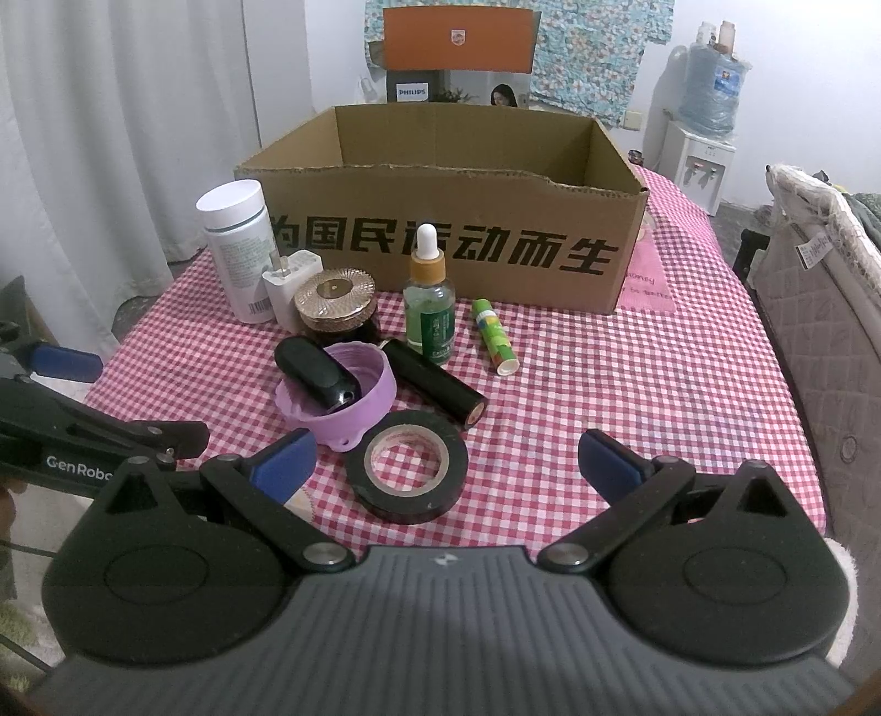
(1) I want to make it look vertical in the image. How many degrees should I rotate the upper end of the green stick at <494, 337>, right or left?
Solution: turn it 25° right
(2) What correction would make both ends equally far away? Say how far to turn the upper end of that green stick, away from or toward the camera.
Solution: turn it 41° toward the camera
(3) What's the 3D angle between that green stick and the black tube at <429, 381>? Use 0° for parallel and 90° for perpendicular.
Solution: 31°
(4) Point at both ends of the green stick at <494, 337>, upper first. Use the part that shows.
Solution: <477, 299> and <512, 374>
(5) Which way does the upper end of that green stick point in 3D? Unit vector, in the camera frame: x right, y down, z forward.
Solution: (-0.23, -0.73, 0.65)
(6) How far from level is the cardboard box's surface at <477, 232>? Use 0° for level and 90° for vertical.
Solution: 88°
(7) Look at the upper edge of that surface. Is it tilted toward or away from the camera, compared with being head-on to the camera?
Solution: toward
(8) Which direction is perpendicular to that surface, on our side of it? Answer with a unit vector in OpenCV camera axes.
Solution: (-0.17, 0.71, -0.68)
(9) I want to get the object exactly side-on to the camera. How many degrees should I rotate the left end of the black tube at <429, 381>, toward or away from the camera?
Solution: turn it 28° toward the camera
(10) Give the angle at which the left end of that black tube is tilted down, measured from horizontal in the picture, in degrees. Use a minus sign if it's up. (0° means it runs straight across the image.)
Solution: -39
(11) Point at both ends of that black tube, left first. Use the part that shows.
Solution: <380, 342> and <478, 420>
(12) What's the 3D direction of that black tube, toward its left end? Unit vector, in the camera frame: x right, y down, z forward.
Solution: (-0.71, -0.53, 0.47)
